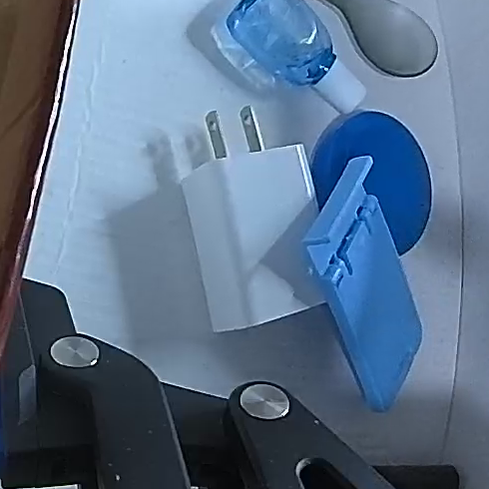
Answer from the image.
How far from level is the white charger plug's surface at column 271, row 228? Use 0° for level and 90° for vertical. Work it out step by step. Normal (right, down, forward): [0.46, -0.19, -0.87]
Up: [0.48, -0.18, -0.86]
Result: 1°
